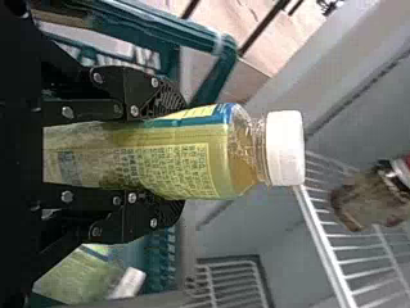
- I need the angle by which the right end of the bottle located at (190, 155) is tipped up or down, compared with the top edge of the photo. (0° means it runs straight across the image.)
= up by 3 deg
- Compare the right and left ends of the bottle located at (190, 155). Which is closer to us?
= right
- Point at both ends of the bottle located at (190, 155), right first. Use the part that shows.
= (304, 149) and (43, 162)
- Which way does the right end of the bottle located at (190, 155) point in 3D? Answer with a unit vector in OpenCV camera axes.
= x=0.95, y=-0.05, z=-0.30
